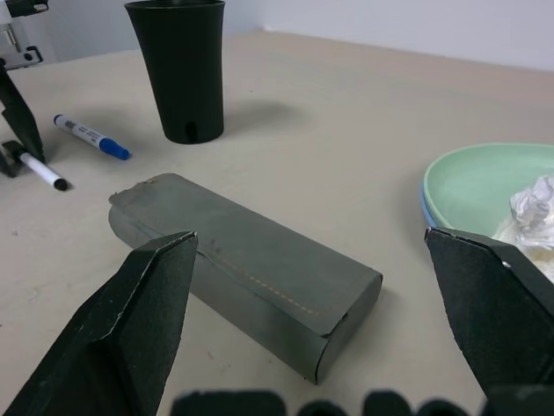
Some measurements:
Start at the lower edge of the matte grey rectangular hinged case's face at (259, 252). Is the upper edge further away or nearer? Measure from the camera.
Further away.
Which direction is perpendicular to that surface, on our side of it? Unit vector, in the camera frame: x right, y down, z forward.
x=-0.01, y=-0.81, z=-0.59
